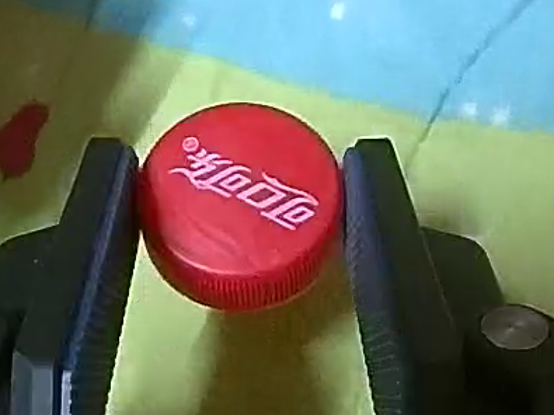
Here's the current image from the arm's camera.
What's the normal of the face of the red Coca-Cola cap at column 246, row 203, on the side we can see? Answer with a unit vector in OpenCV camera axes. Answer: x=0.05, y=-0.41, z=-0.91
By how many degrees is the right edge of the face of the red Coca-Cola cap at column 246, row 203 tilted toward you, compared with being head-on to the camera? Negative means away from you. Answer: -1
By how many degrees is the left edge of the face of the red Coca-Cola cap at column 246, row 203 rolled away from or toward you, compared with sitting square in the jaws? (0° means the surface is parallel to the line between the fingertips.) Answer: 1 degree toward me
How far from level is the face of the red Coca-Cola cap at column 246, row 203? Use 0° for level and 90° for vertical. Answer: 7 degrees
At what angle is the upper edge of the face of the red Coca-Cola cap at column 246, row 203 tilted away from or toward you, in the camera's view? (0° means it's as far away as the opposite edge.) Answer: 24 degrees away from me
